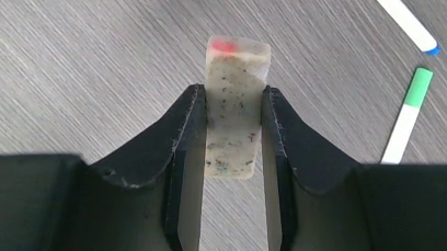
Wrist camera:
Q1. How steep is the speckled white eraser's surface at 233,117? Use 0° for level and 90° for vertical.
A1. 21 degrees

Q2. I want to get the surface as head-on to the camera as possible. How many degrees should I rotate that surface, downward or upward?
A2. turn it 36 degrees upward

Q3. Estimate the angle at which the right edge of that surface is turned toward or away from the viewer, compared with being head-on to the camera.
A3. 1 degree away from the viewer

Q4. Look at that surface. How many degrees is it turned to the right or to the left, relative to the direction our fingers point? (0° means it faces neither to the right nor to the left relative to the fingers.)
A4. 2 degrees to the right

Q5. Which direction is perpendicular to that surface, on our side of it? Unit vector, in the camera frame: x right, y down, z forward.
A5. x=0.00, y=0.61, z=-0.79

